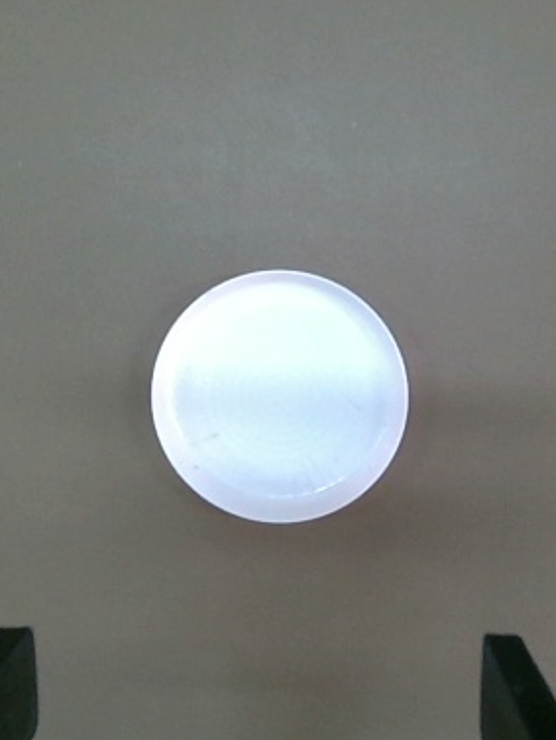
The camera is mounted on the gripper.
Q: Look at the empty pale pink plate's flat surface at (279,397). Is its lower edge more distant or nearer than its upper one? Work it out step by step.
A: Normal (right, down, forward): [-0.07, 0.13, -0.99]
Result: more distant
